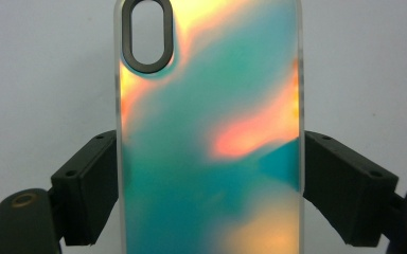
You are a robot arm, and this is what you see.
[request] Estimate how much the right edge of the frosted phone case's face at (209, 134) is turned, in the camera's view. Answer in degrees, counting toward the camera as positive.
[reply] -6
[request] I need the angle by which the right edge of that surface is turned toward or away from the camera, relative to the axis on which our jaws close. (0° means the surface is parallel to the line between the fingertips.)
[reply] 2 degrees away
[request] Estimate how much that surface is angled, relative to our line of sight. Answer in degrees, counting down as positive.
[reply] 6
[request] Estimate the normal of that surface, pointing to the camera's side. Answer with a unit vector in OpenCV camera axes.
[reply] (0.09, 0.08, -0.99)
